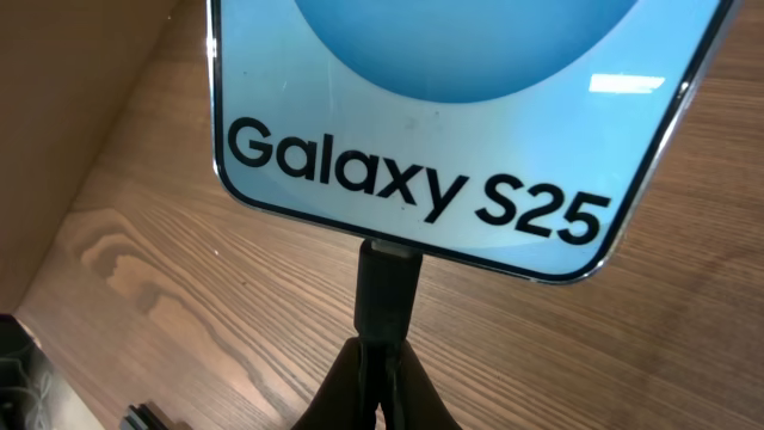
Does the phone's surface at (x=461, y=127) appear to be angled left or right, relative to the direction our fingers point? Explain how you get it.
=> Normal (right, down, forward): x=-0.18, y=0.30, z=-0.94
Fingers: x=0.00, y=-0.42, z=0.91
Result: left
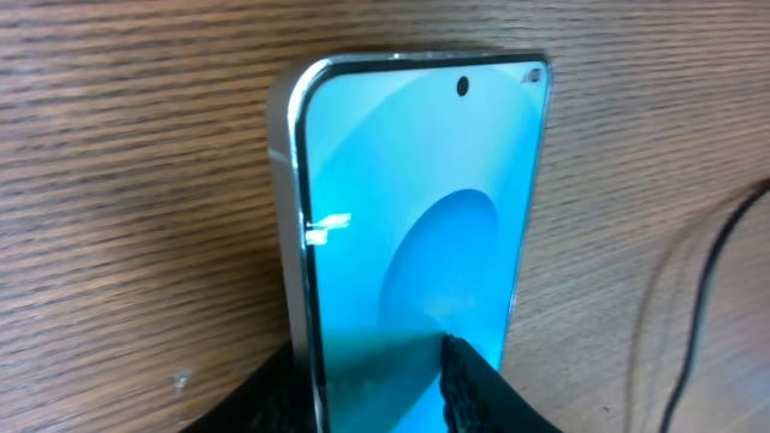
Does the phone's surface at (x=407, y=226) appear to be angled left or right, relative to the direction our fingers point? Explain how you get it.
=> Normal (right, down, forward): x=0.53, y=0.31, z=-0.79
Fingers: x=0.00, y=-0.44, z=0.90
Result: right
